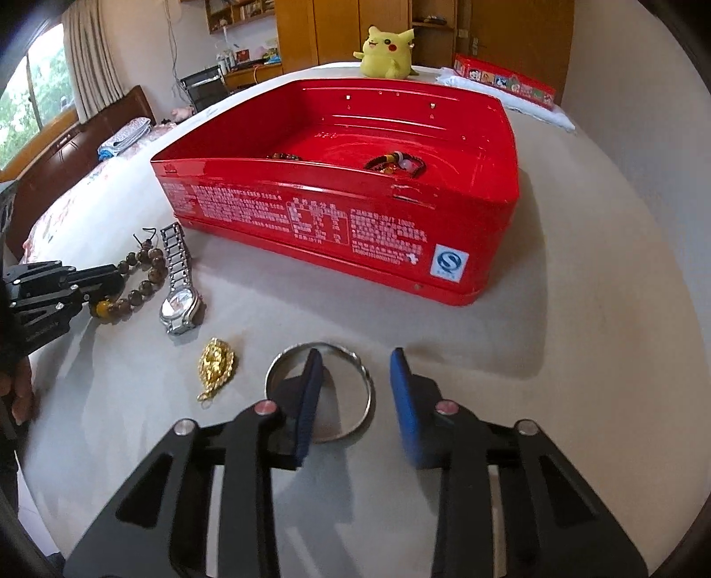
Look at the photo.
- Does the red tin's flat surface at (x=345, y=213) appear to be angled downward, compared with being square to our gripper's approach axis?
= Yes.
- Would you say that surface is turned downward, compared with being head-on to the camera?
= Yes.
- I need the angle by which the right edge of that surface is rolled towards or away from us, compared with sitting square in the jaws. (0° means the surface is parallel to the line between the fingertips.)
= 23° towards us.
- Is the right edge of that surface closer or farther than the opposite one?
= Closer.
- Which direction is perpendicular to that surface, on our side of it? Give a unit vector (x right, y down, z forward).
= [-0.39, 0.73, -0.56]
